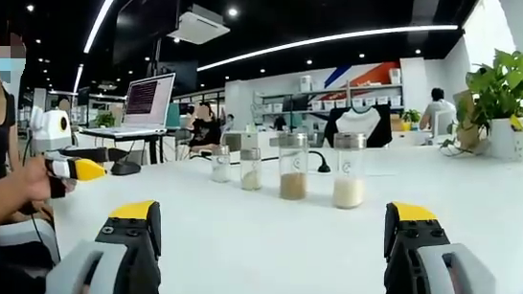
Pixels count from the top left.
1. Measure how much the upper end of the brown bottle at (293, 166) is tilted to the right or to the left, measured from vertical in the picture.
to the right by 2°
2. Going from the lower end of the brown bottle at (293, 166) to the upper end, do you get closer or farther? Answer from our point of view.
closer
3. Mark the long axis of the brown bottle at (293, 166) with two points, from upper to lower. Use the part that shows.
(294, 132) and (291, 199)
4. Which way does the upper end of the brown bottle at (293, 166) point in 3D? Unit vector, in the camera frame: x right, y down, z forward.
x=0.03, y=-1.00, z=-0.07
